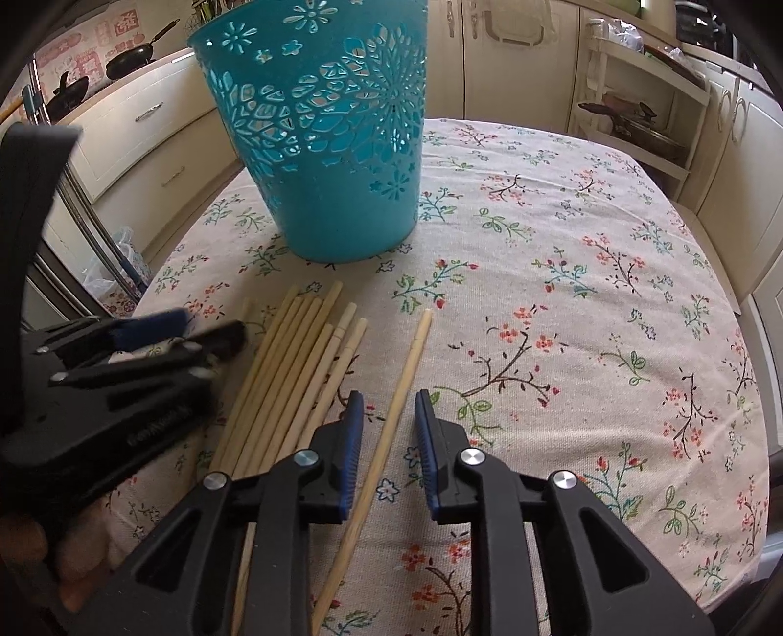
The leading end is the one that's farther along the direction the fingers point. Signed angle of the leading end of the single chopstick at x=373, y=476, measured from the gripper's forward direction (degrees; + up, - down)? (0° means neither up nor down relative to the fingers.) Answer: 41
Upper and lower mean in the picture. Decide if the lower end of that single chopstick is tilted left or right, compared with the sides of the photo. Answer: Left.
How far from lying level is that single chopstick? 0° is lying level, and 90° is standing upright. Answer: 1 deg.
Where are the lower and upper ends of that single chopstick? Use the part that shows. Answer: x=311, y=635 and x=429, y=309
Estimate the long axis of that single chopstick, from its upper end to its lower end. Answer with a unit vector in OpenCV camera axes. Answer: [-0.31, 0.77, -0.56]
